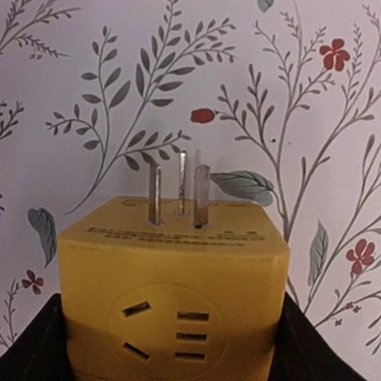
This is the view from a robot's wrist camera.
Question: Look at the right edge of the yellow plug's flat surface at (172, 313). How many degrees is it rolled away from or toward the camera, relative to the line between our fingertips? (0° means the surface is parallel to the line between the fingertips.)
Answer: 6° toward the camera

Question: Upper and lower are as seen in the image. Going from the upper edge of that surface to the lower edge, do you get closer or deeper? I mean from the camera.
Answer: deeper

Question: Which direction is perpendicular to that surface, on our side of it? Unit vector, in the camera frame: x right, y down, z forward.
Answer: x=-0.04, y=0.18, z=-0.98

